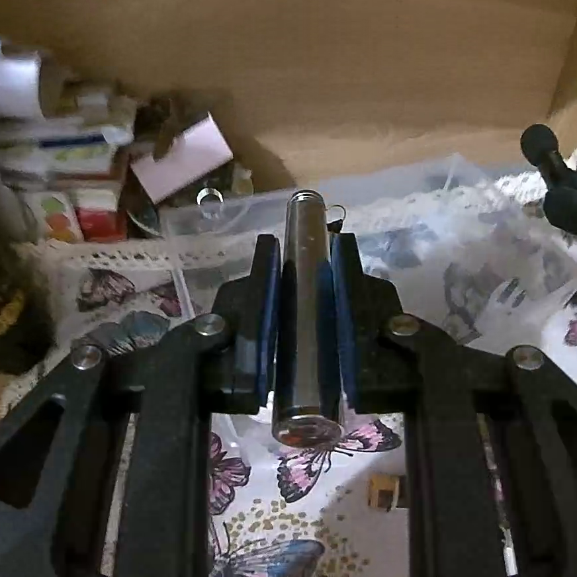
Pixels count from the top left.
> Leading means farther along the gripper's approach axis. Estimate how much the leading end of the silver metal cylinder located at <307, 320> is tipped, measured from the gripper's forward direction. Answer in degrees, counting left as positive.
-1
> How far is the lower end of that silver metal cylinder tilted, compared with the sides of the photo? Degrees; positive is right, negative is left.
0
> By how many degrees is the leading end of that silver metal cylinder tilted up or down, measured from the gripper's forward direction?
Up by 8°.
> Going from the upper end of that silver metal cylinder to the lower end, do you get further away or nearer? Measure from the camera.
Nearer.
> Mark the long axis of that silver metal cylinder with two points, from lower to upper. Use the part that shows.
<307, 447> and <307, 190>
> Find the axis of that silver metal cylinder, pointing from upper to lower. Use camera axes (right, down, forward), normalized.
(-0.04, 0.69, -0.72)
